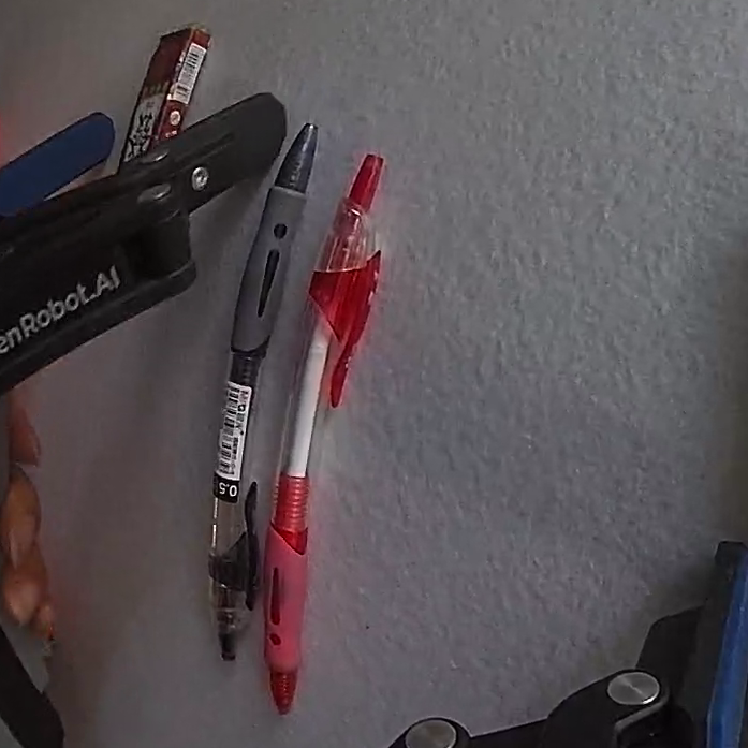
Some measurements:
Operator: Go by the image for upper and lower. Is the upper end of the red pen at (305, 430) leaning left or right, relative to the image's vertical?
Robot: Right
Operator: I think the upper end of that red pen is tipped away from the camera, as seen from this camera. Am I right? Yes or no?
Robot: No
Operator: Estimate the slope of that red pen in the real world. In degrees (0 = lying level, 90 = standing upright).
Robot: 2 deg
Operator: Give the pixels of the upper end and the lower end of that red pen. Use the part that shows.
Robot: (386, 158) and (279, 712)
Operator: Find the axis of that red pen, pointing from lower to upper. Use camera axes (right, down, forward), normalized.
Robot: [0.26, -0.96, -0.13]
